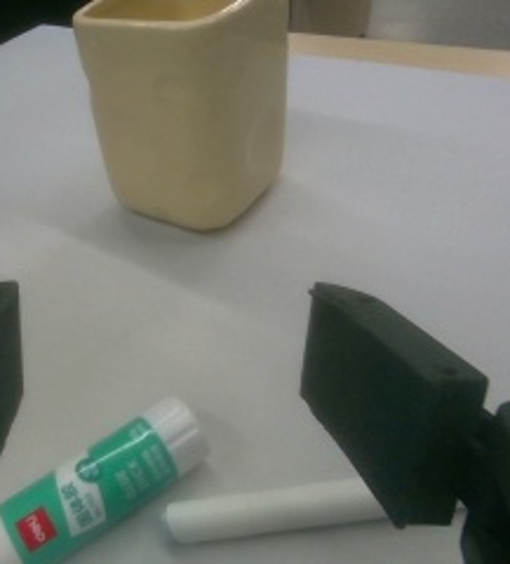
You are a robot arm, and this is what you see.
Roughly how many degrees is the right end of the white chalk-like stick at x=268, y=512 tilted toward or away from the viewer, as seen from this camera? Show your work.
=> Ends: right x=381, y=497; left x=163, y=526
Axis, left to right (right, down, forward): x=0.96, y=-0.15, z=0.22
Result: 10 degrees away
